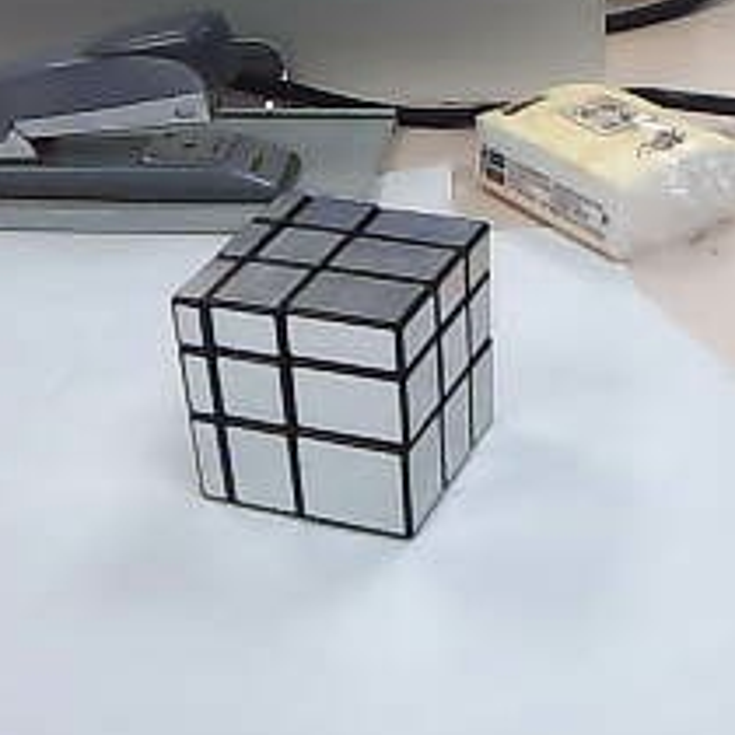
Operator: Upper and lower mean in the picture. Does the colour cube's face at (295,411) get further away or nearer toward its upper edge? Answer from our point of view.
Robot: Nearer.
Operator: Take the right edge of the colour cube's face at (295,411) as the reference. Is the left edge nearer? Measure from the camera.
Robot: No.
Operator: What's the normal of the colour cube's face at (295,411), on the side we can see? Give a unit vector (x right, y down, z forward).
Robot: (-0.40, 0.50, -0.77)
